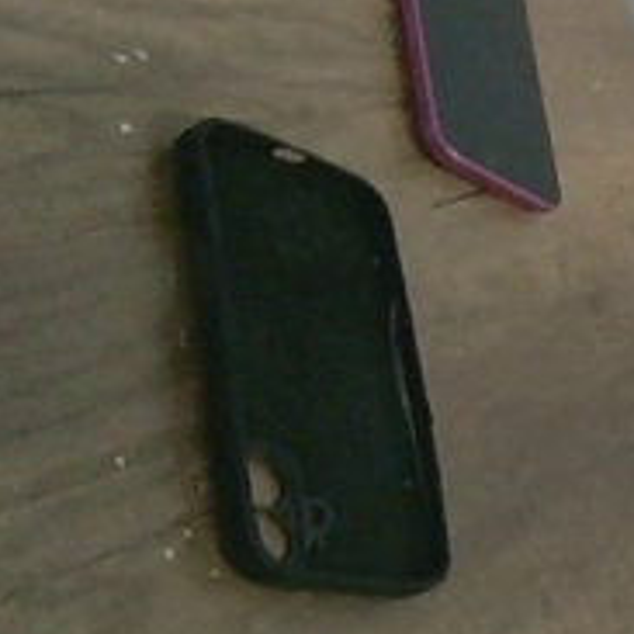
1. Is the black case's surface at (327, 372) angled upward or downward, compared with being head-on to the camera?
up
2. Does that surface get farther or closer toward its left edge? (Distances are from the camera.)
closer
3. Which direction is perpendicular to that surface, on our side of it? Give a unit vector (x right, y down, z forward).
[0.64, -0.38, -0.67]
